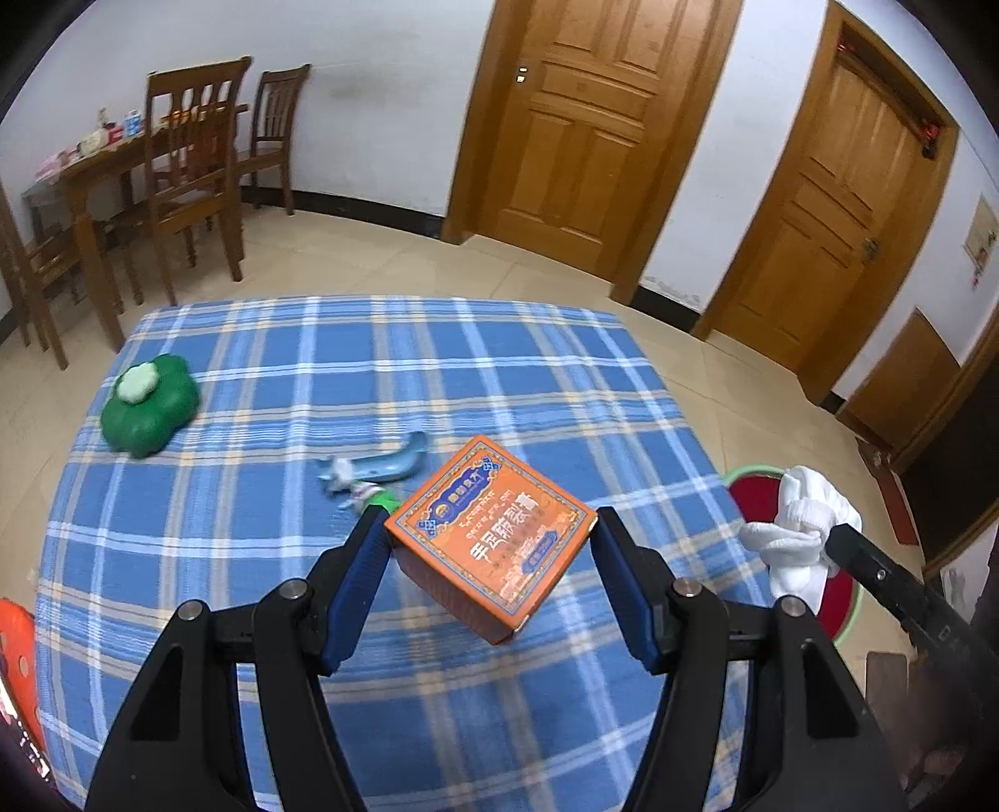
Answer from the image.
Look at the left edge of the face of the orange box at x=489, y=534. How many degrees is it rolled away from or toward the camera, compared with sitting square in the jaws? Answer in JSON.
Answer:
{"direction": "toward", "degrees": 2}
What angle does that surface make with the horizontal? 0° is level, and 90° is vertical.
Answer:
10°
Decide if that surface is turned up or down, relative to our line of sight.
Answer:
Up
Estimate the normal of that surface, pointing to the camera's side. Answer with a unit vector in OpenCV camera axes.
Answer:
[0.05, -0.64, -0.77]
